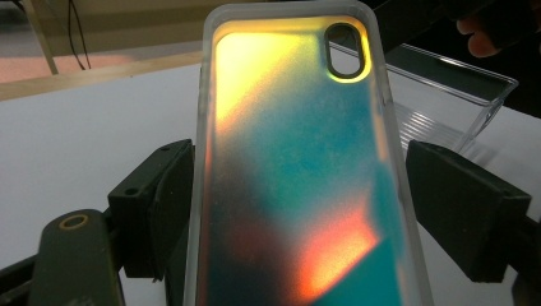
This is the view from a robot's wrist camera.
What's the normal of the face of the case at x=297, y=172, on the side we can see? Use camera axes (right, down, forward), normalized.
x=-0.05, y=-0.27, z=-0.96
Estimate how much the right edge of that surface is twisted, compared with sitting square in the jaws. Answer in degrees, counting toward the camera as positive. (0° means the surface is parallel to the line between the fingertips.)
3
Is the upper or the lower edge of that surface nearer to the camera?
Lower
